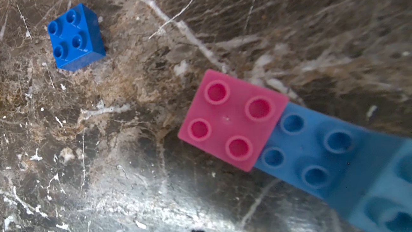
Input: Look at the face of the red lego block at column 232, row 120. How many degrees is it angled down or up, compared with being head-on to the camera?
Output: down by 5°
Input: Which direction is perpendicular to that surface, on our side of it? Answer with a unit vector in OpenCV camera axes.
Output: (-0.06, 0.07, -1.00)
